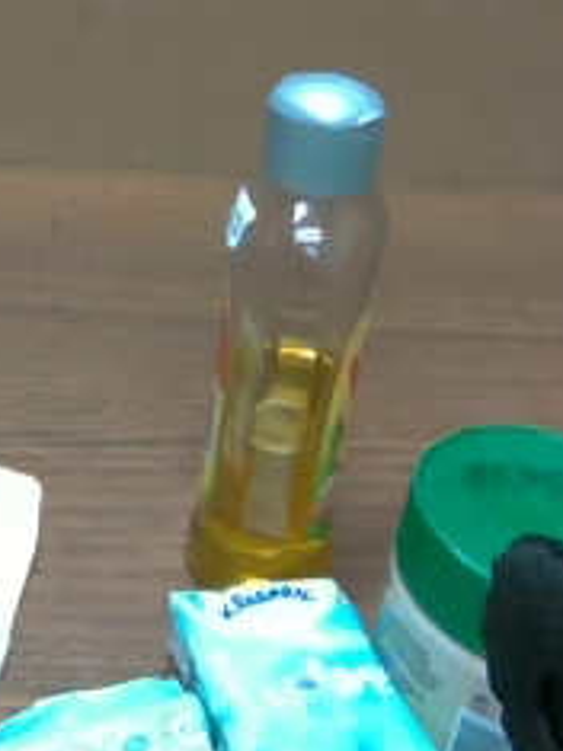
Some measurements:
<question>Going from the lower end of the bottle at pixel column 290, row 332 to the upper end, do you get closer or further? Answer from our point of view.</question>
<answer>closer</answer>
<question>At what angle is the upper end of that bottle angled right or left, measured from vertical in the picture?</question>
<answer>9° right</answer>
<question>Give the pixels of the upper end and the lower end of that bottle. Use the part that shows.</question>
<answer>column 329, row 75 and column 249, row 598</answer>
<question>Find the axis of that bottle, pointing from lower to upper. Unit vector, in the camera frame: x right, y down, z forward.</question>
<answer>x=0.15, y=-0.89, z=-0.43</answer>
